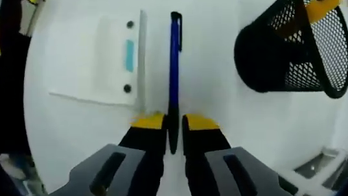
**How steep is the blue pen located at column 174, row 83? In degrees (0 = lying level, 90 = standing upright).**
2°

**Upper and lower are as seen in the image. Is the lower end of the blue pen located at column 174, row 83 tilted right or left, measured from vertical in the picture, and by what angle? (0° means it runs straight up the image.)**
left by 2°

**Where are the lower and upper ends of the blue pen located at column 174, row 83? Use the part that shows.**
column 172, row 154 and column 177, row 12

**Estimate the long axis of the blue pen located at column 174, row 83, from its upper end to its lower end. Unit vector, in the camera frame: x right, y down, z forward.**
(-0.03, 1.00, 0.07)

